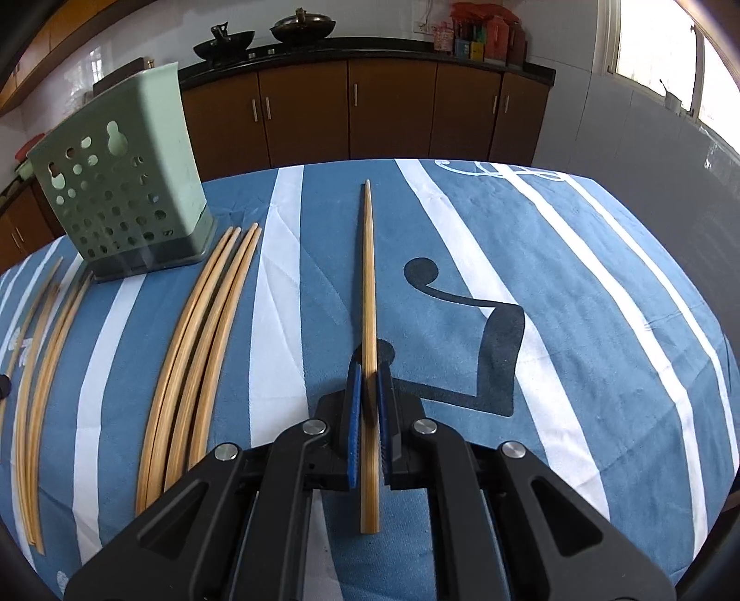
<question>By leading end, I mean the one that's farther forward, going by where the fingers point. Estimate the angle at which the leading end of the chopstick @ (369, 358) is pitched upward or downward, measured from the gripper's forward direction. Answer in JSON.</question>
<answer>{"direction": "up", "degrees": 35}</answer>
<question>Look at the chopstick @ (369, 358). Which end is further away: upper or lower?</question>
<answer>The upper end</answer>
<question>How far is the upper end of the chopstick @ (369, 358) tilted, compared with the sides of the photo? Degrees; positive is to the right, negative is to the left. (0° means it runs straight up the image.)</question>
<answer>0</answer>
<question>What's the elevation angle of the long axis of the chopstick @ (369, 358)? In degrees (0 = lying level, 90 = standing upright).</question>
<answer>0 degrees</answer>
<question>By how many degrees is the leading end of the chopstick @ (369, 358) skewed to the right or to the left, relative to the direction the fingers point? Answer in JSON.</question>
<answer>{"direction": "left", "degrees": 1}</answer>
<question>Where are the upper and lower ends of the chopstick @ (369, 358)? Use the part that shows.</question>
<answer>(368, 180) and (371, 533)</answer>
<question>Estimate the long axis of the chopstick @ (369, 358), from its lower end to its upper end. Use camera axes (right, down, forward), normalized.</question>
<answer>(-0.01, -0.76, 0.64)</answer>
